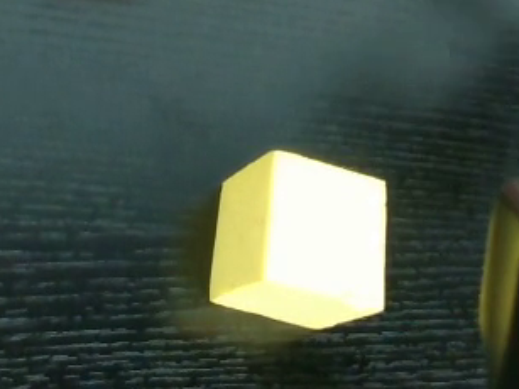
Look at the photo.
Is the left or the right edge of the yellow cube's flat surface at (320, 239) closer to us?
the left edge
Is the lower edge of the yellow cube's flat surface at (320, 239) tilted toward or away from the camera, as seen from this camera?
toward the camera
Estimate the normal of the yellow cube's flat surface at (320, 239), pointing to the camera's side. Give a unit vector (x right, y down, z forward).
x=0.44, y=-0.27, z=-0.85
